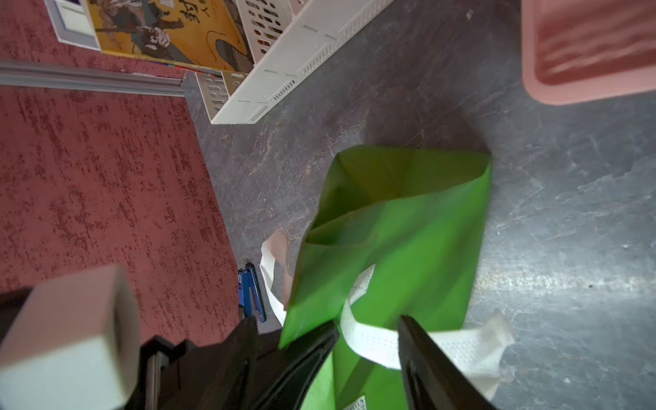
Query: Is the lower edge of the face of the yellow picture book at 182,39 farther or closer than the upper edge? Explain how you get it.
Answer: Normal (right, down, forward): [0.73, -0.11, -0.67]
Result: Closer
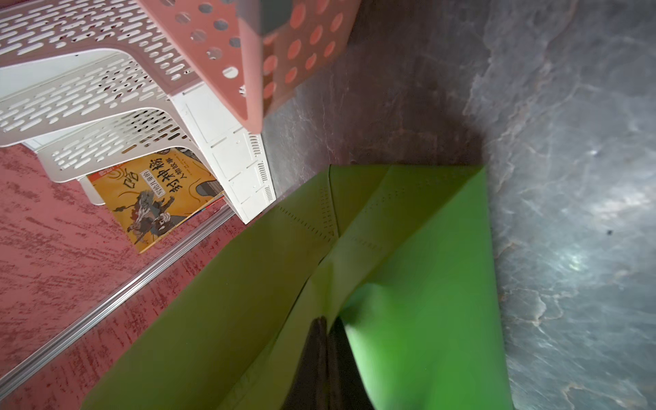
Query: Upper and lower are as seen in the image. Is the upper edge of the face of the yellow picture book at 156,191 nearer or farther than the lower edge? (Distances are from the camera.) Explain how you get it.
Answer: Normal (right, down, forward): [0.17, -0.38, -0.91]
Result: Farther
